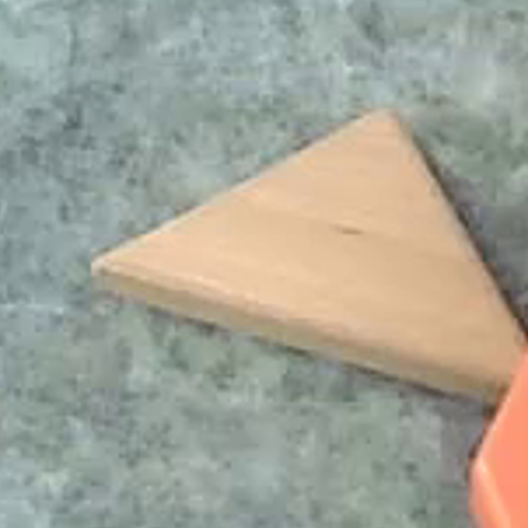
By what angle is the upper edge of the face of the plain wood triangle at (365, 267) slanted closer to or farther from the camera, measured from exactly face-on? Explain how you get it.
Normal (right, down, forward): (-0.04, -0.38, -0.93)
Result: 22° farther from the camera
